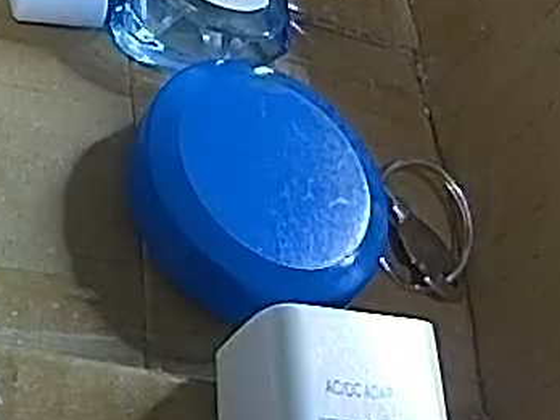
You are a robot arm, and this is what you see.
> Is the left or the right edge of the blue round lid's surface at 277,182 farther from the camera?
Right.
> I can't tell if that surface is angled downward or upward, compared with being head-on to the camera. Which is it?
Up.
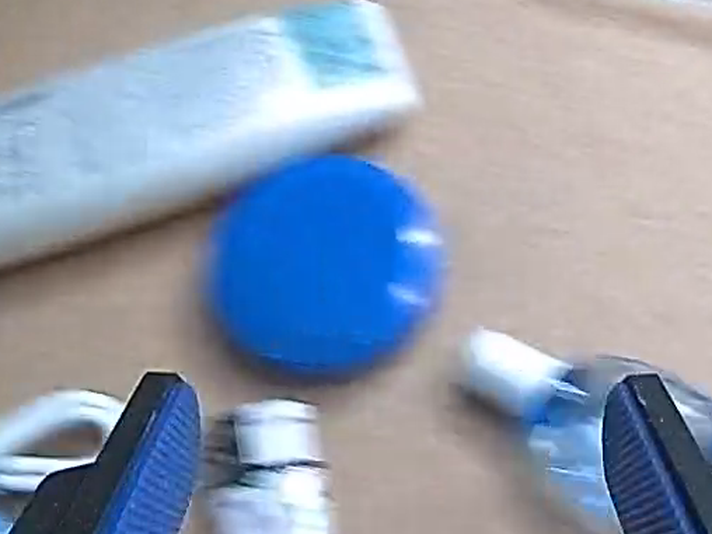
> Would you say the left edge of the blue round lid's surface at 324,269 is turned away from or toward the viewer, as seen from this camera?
Away.
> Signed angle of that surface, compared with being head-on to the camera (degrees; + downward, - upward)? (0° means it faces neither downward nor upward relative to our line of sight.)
-21
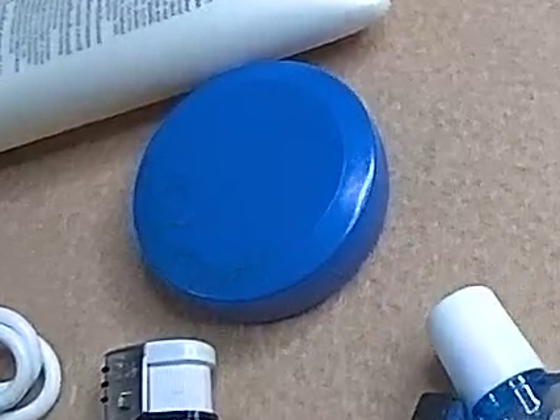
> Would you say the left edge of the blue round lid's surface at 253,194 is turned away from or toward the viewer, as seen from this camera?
Away.
